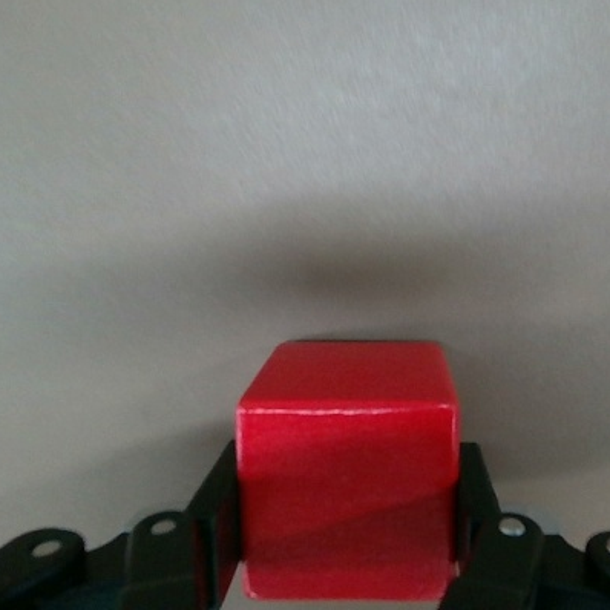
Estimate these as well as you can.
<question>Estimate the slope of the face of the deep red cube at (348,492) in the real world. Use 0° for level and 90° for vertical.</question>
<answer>1 deg</answer>
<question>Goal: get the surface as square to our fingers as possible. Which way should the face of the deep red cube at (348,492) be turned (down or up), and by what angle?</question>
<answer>0 deg</answer>
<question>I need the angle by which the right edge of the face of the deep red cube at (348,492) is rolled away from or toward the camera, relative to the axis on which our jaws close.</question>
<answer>Away from the camera by 1 deg</answer>
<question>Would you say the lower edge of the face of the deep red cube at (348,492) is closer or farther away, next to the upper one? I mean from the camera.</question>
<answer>Farther away</answer>
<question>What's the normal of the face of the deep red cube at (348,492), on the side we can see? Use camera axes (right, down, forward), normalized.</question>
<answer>[-0.13, 0.19, -0.97]</answer>
